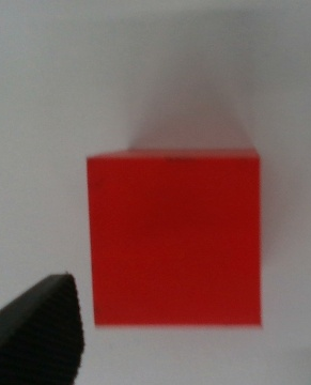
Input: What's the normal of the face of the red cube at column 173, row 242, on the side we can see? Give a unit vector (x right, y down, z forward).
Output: (-0.12, 0.11, -0.99)
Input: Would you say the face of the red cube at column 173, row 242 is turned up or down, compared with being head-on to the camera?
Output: Down.
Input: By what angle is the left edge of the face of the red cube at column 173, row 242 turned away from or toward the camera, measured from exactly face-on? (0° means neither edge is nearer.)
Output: Away by 5°.
